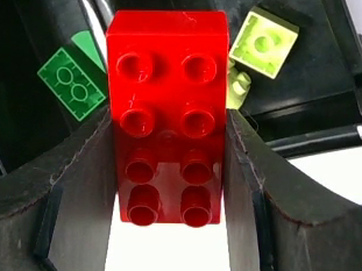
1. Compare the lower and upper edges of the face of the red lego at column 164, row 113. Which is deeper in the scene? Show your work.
Normal (right, down, forward): x=-0.05, y=0.55, z=-0.83
Result: lower
